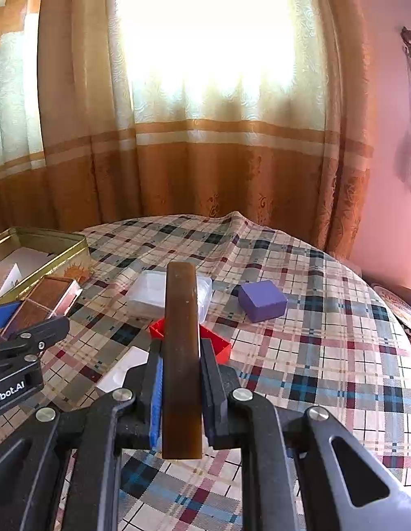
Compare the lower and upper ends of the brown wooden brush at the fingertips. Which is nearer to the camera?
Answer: the lower end
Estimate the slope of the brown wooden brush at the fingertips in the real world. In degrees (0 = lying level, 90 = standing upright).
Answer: 22 deg
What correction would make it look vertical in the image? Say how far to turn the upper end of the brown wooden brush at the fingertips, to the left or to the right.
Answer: turn it 1 deg to the left
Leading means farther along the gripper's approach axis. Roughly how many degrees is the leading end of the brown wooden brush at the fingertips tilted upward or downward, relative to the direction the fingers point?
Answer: 40 deg upward
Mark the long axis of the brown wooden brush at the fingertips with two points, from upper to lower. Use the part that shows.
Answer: (182, 261) and (179, 459)
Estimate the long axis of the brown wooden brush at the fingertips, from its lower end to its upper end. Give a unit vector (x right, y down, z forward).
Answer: [-0.04, -0.78, 0.63]
